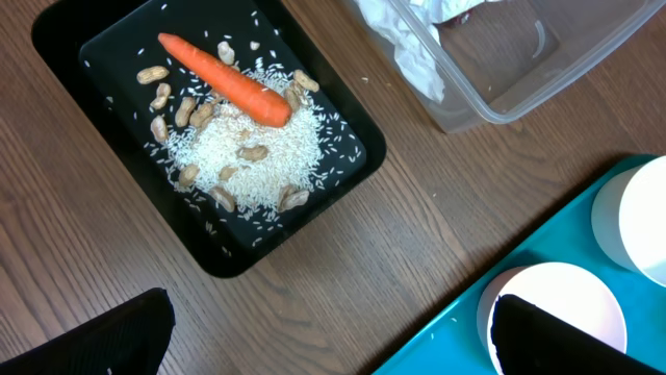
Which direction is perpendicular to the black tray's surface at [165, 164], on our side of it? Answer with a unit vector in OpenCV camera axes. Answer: [0.06, -0.06, -1.00]
